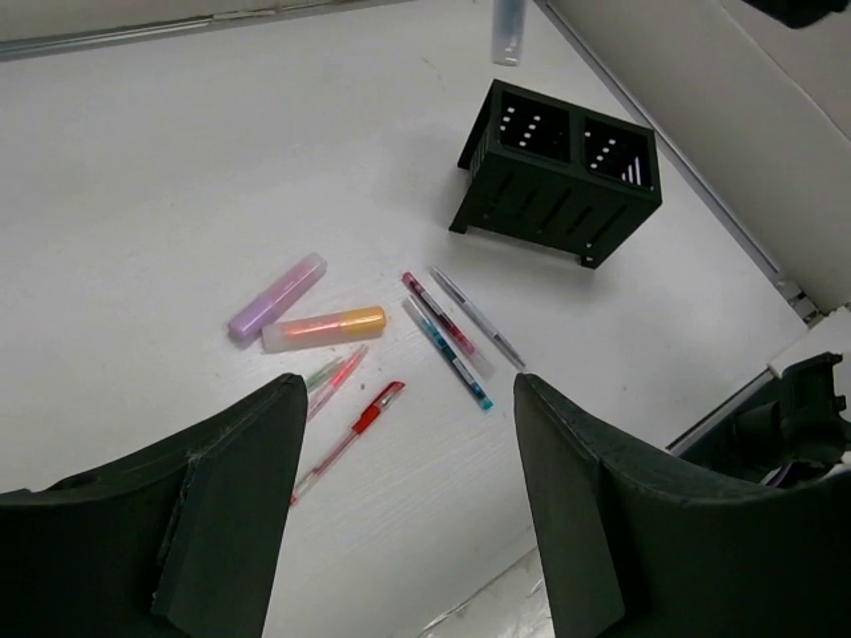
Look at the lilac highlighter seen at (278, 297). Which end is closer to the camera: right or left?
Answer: left
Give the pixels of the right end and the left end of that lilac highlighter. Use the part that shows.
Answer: (323, 259) and (231, 337)
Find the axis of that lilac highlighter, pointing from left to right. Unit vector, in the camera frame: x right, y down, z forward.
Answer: x=0.60, y=-0.64, z=0.48
